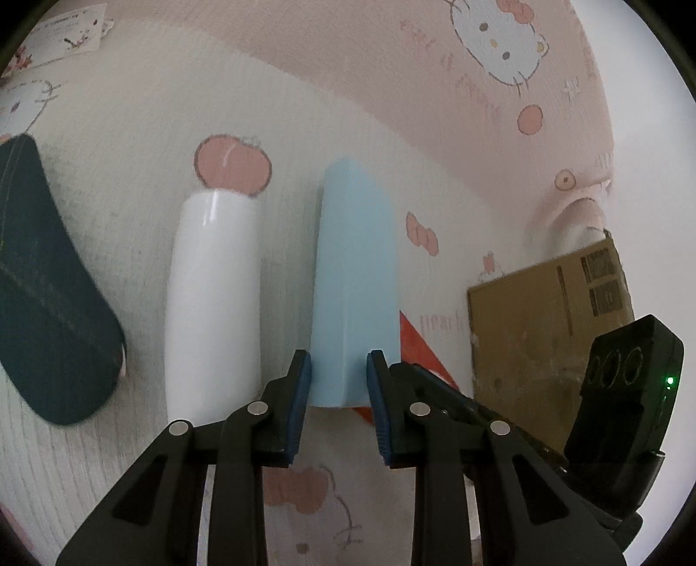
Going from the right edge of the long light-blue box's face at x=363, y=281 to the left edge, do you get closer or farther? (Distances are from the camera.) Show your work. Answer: Normal (right, down, forward): [0.75, -0.25, -0.62]
Result: Closer
